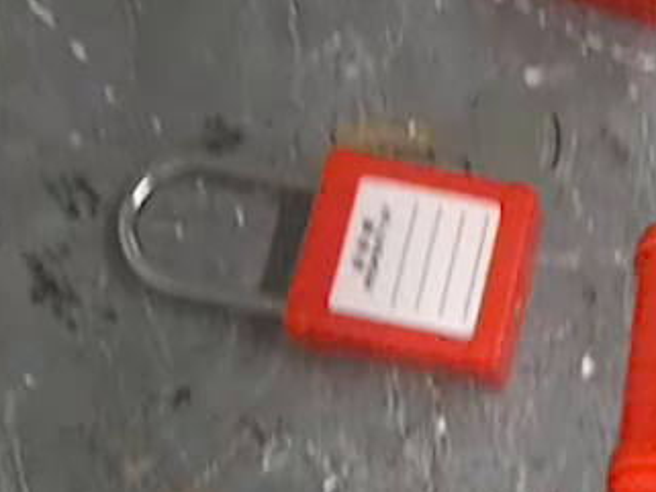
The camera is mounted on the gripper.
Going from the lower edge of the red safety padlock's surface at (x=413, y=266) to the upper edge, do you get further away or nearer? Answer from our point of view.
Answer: further away
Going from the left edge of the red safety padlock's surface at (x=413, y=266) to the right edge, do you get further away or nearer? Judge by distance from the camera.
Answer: nearer
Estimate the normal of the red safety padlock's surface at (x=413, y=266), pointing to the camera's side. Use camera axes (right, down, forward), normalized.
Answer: x=-0.22, y=-0.30, z=-0.93
